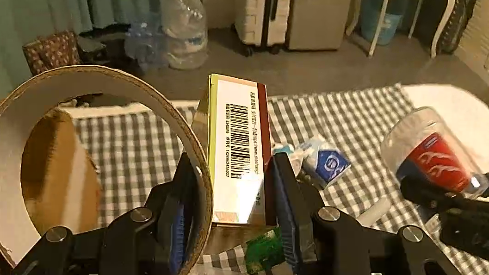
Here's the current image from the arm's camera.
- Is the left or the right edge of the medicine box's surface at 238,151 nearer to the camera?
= The left edge.
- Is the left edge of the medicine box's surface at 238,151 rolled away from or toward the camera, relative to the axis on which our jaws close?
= Toward the camera.
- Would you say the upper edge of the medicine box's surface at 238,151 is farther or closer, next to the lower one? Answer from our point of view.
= Farther.
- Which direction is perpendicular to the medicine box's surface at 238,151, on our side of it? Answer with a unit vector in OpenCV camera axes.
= [0.31, -0.48, -0.82]
